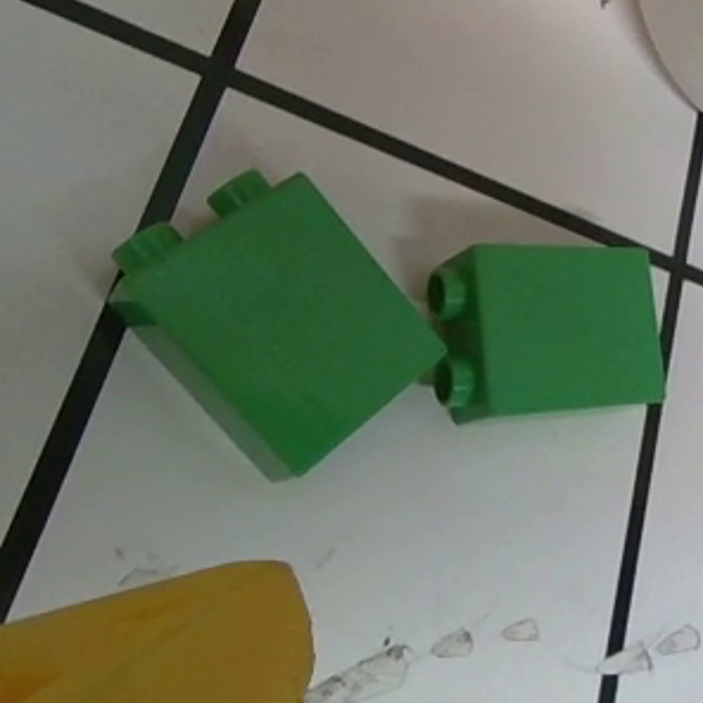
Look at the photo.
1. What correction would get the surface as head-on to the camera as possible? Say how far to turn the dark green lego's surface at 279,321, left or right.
turn it 13° left
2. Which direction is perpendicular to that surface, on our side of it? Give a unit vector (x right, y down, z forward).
(0.28, -0.16, -0.95)
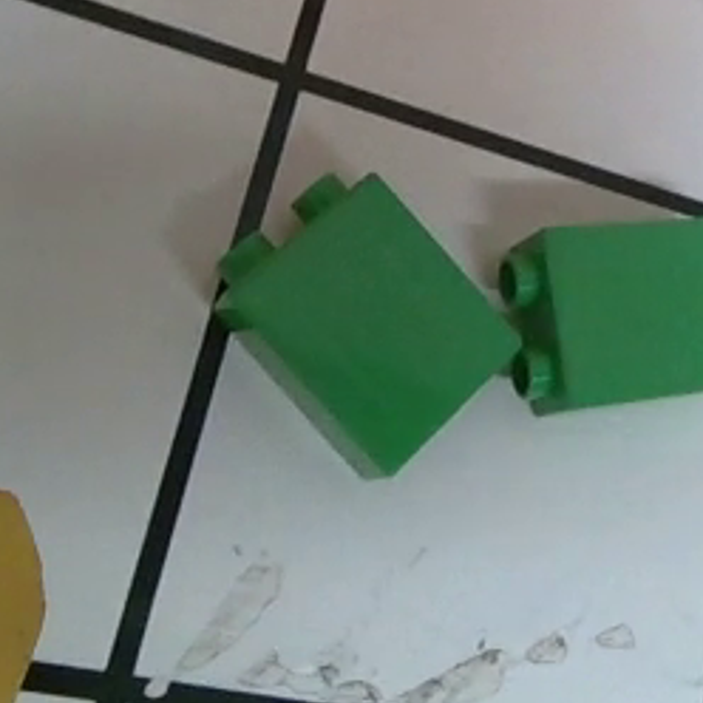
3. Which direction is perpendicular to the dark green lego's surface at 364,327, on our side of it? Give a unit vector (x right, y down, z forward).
(0.21, -0.13, -0.97)
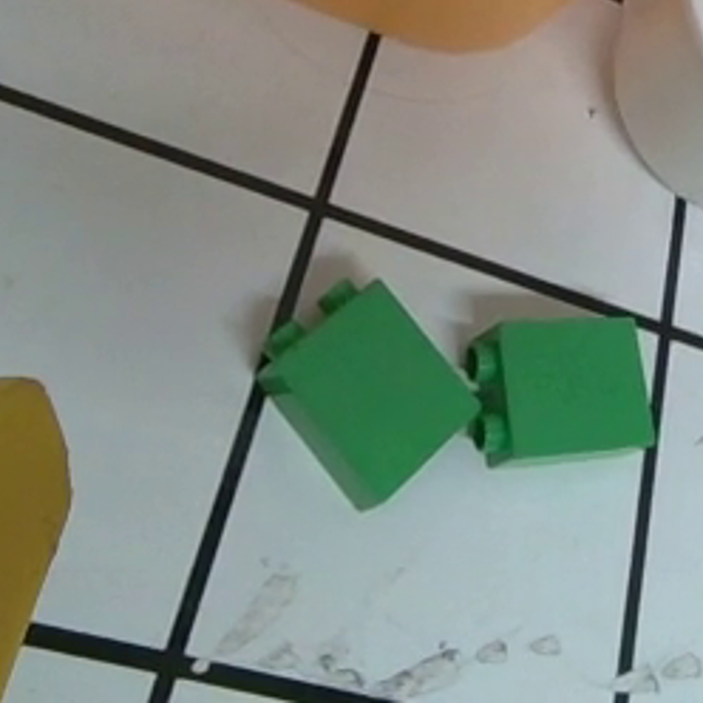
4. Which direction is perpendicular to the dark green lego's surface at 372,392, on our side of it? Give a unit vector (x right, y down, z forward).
(0.26, -0.22, -0.94)
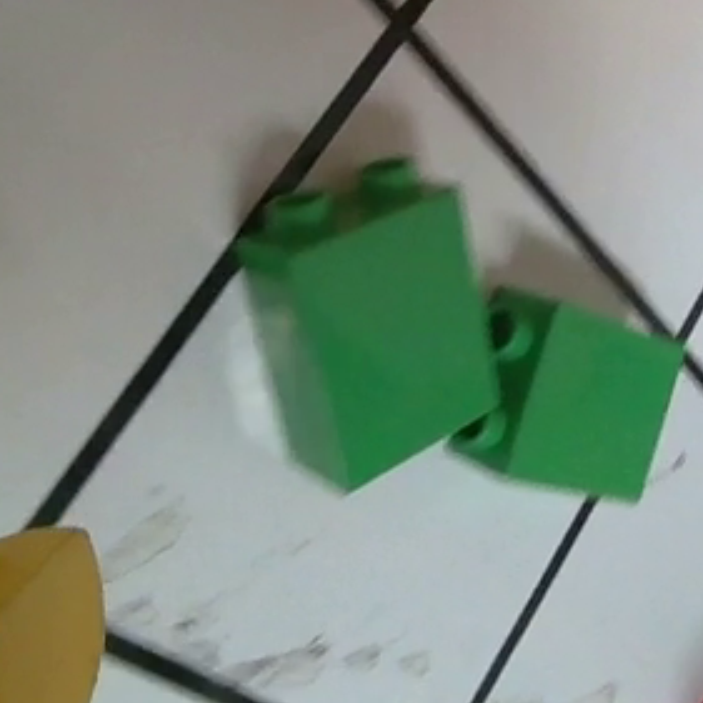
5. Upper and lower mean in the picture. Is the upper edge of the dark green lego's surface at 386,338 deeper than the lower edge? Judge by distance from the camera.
no
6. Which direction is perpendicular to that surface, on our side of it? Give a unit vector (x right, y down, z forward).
(0.55, 0.23, -0.80)
